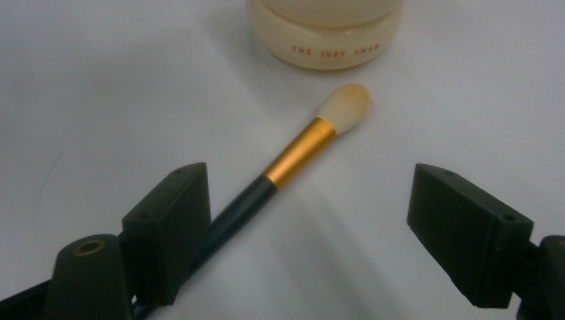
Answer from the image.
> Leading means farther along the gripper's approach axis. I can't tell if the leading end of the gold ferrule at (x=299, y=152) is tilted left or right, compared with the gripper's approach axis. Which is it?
Right
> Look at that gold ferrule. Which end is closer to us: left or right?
The left end
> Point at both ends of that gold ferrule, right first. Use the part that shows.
(x=328, y=123) and (x=270, y=181)
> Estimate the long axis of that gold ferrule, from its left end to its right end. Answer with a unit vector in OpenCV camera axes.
[0.68, -0.66, 0.32]
